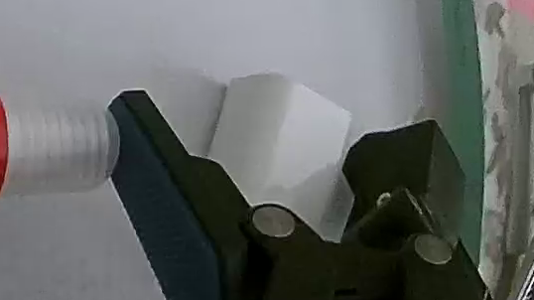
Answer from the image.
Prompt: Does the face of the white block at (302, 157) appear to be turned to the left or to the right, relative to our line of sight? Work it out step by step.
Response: Normal (right, down, forward): x=0.71, y=0.04, z=-0.70
Result: right

